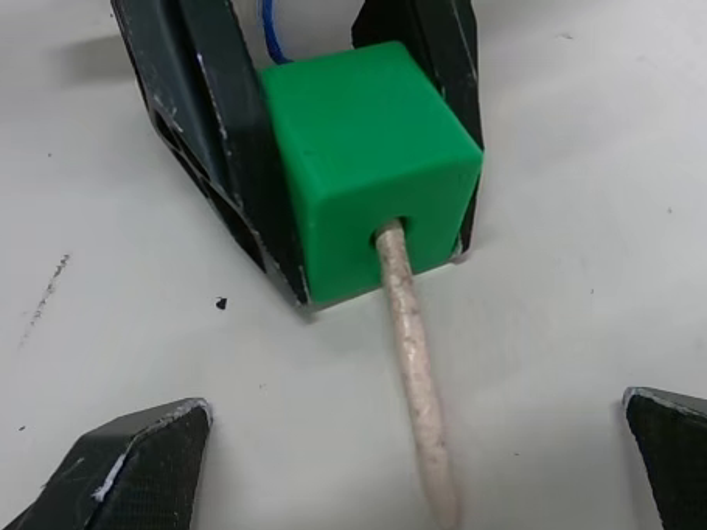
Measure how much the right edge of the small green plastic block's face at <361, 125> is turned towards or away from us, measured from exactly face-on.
3 deg away
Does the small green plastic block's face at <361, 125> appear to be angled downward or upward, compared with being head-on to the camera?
up
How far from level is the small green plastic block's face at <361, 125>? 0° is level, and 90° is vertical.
1 deg
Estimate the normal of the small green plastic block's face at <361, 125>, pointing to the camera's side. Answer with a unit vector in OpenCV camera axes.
x=0.03, y=-0.59, z=-0.81
